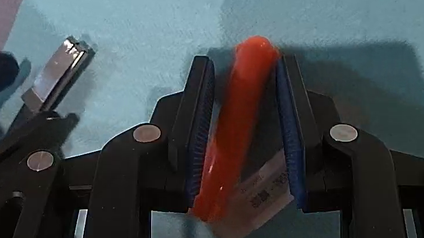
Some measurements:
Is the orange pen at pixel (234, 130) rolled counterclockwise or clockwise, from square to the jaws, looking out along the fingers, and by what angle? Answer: 21 deg CW.
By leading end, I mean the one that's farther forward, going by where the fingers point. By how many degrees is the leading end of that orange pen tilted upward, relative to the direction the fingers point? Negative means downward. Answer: 51
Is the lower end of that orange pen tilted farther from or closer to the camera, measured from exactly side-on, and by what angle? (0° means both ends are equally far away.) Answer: 1 deg farther.
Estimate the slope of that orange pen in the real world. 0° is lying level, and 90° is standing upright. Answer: 2 deg.
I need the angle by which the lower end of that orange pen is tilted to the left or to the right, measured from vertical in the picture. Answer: 17 deg left.
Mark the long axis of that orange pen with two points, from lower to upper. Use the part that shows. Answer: (205, 221) and (261, 37)
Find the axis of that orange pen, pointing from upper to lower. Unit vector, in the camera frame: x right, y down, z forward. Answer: [-0.30, 0.95, 0.01]
